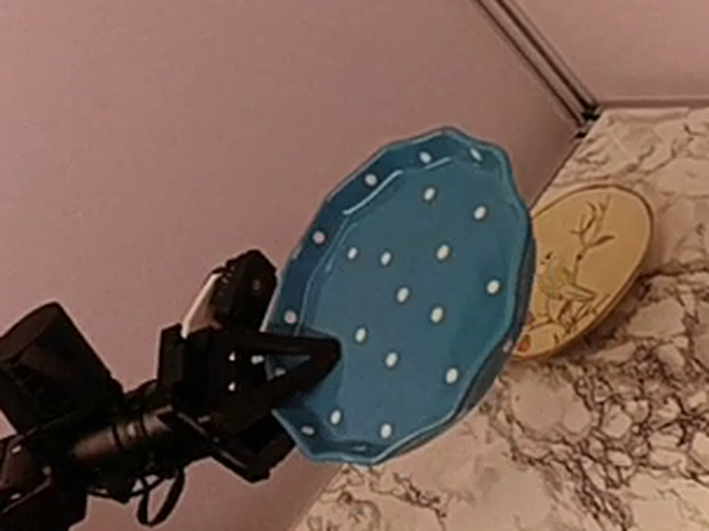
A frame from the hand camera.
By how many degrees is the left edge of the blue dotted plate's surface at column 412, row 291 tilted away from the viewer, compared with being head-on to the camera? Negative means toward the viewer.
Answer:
45
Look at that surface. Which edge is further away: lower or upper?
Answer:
Upper.
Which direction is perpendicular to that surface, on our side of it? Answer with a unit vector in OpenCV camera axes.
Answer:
[-0.70, -0.38, -0.60]
